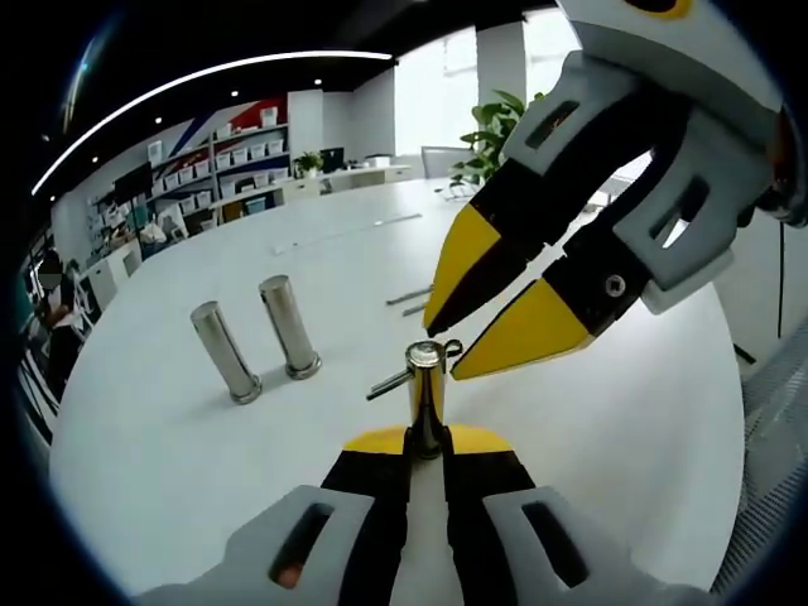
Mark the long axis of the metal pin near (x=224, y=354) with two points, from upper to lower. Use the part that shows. (x=200, y=305) and (x=252, y=400)
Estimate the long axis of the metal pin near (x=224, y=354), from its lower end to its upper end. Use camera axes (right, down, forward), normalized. [-0.08, -0.86, -0.51]
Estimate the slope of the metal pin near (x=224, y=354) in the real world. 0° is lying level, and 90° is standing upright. 88 deg
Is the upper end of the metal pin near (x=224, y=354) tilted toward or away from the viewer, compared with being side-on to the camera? Toward the viewer
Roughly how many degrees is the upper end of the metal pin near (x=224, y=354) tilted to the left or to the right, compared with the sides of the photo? 29 deg to the left
